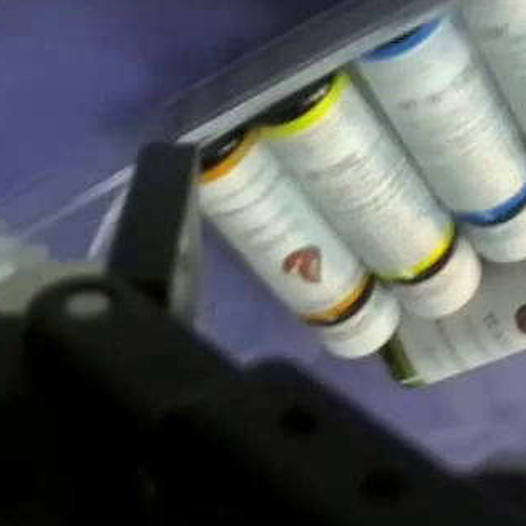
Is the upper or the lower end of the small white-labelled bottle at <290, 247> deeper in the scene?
lower
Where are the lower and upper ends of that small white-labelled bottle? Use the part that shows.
<379, 349> and <204, 148>
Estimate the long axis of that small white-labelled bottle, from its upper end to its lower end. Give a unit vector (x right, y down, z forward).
(0.50, 0.55, 0.67)
